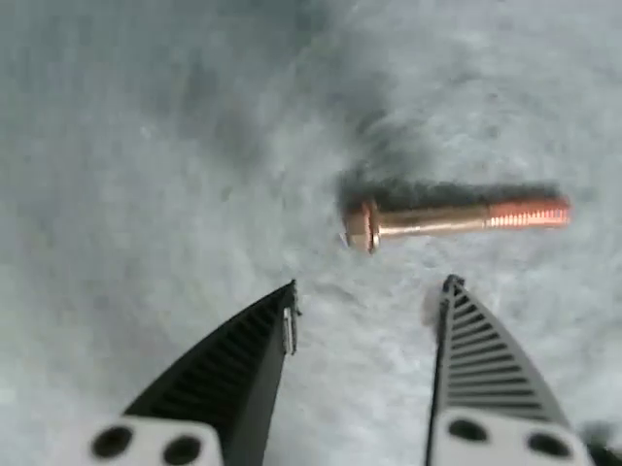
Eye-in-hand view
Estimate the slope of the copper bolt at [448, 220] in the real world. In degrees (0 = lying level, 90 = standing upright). 6 degrees
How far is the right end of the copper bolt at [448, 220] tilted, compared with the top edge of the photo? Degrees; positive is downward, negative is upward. -5
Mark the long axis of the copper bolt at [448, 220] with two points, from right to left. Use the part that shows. [569, 210] and [345, 228]
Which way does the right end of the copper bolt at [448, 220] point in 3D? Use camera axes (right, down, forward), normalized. (1.00, -0.08, 0.06)
